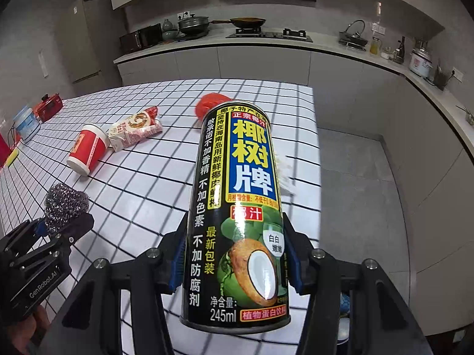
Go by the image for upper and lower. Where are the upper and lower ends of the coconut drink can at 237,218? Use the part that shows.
237,100 and 235,333
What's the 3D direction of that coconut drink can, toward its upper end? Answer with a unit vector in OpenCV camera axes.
[0.01, -0.87, 0.50]
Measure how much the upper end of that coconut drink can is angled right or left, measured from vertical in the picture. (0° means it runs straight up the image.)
1° right
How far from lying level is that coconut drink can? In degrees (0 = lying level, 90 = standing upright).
9°
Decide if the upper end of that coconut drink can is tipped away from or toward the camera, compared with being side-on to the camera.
away
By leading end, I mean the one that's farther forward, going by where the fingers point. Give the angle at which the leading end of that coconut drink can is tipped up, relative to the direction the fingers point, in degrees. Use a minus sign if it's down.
43
